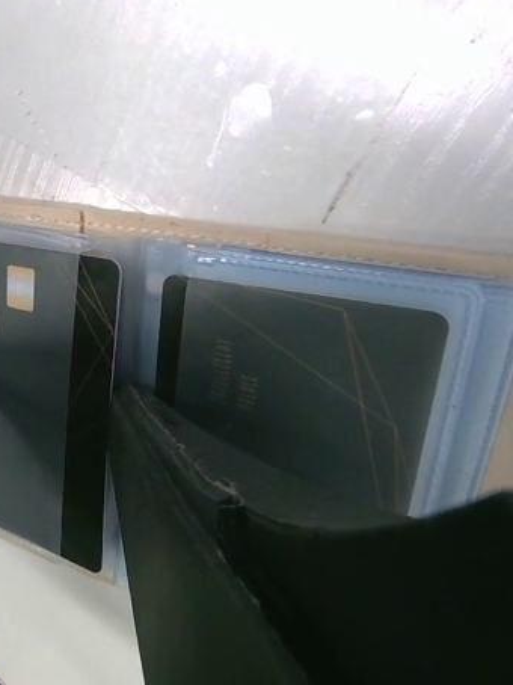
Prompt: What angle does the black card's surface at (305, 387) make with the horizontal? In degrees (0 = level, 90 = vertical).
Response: 3°

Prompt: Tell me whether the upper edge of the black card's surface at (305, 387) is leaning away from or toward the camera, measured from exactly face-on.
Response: toward the camera

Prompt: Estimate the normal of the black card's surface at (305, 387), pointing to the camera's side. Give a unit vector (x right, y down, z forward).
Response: (-0.14, 0.23, -0.96)

